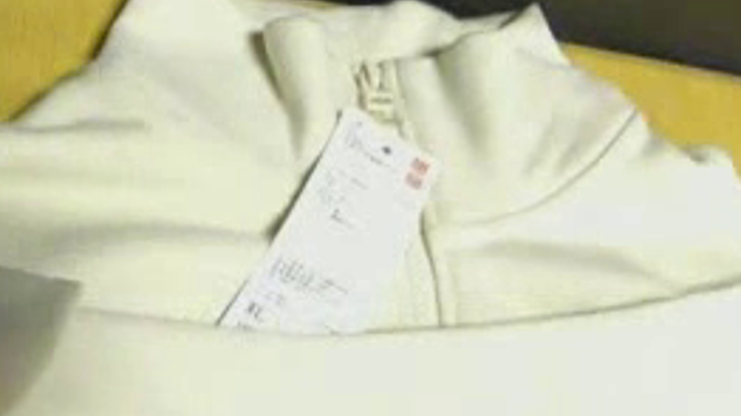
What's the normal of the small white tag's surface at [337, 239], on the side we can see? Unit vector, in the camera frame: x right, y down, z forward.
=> [0.41, -0.46, -0.79]
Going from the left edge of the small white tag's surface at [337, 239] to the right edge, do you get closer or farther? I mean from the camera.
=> farther
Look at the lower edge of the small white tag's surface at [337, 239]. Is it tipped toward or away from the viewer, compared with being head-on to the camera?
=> toward
